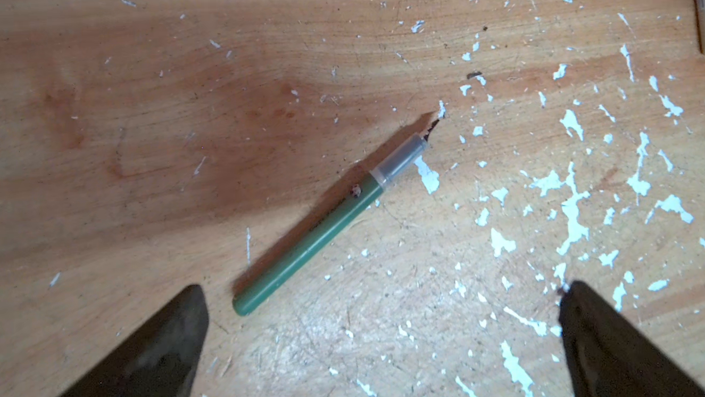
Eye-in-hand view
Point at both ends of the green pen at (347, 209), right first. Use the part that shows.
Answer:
(439, 122) and (237, 313)
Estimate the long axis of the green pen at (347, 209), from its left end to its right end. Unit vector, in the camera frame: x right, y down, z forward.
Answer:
[0.76, -0.65, 0.04]
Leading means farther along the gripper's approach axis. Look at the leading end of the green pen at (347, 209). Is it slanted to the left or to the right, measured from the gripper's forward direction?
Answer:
Right
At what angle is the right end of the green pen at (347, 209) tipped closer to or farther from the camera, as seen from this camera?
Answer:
Farther by 1°
